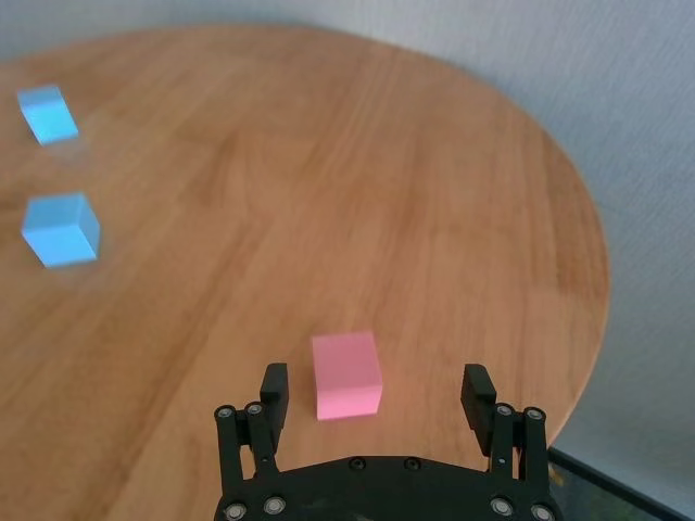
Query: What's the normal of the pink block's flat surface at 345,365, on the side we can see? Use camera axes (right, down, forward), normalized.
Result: (0.05, -0.67, -0.74)
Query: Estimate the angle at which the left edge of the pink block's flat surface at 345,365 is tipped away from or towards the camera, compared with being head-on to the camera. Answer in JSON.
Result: {"direction": "towards", "degrees": 3}
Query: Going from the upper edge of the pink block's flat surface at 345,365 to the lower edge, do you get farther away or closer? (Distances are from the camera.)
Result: closer
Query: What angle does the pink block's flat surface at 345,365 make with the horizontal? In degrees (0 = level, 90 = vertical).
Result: 1 degree
